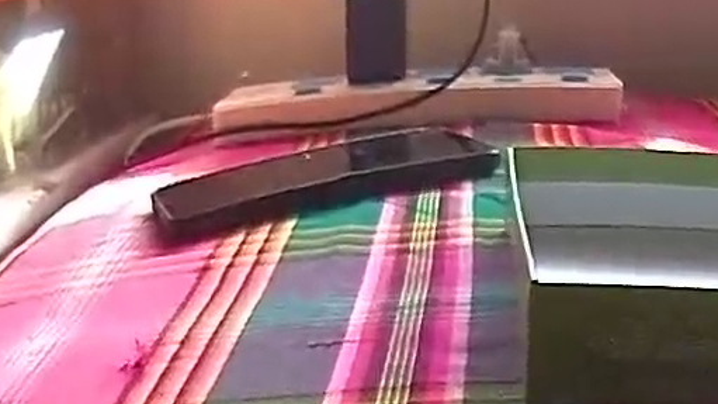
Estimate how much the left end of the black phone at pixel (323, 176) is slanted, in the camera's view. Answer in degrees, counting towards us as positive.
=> 18
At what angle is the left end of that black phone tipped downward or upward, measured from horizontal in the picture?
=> 12 degrees down.
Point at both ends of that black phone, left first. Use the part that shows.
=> (153, 221) and (497, 146)
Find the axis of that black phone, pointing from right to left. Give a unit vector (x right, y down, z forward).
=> x=-0.93, y=0.17, z=-0.33
